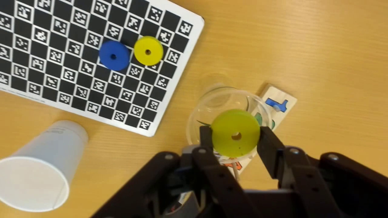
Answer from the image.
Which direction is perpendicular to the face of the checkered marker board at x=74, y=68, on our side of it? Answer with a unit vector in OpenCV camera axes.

x=0.04, y=0.50, z=-0.86

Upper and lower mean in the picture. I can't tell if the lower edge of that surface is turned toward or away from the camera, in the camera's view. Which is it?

away

